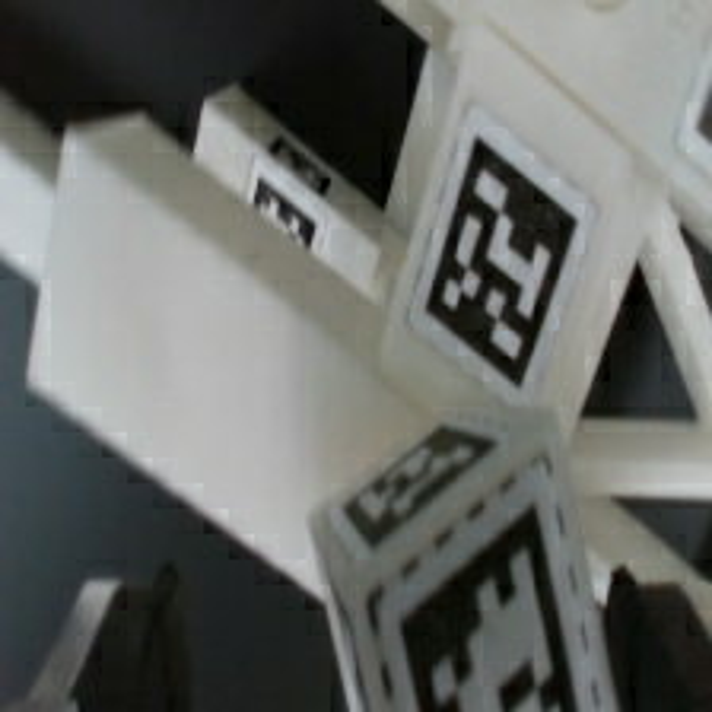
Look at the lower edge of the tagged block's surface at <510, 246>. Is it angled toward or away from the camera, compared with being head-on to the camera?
Away

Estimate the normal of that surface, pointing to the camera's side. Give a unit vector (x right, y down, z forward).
x=-0.06, y=0.28, z=-0.96

